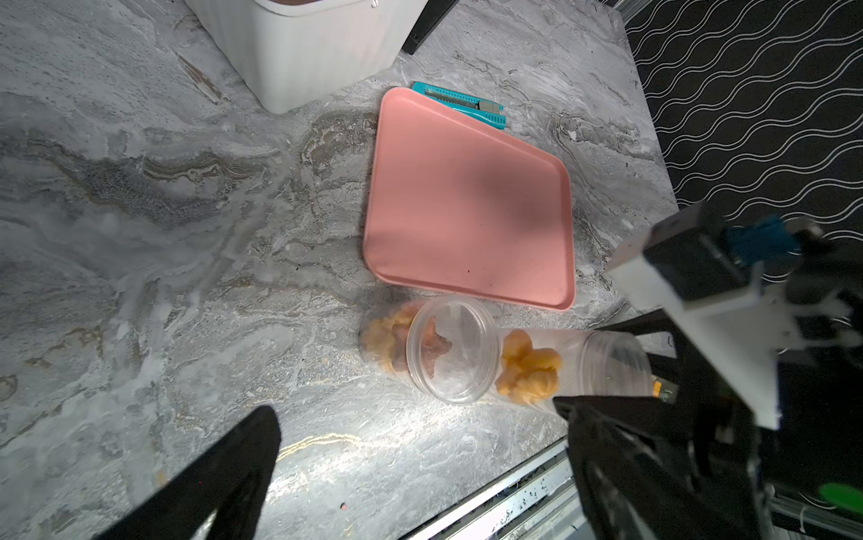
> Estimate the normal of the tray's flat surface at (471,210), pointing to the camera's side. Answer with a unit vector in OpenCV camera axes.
x=0.47, y=-0.17, z=-0.86
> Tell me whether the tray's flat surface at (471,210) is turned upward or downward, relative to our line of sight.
up
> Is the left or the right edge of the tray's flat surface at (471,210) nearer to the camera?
left
